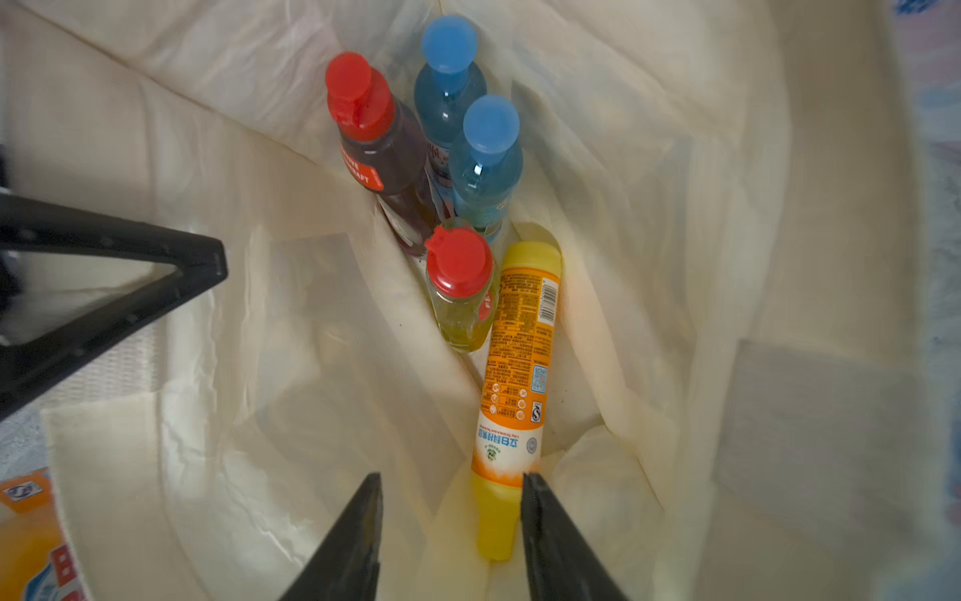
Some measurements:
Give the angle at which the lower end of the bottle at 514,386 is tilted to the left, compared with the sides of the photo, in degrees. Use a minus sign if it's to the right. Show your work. Ends: lower 486,558; upper 538,241
Result: 9
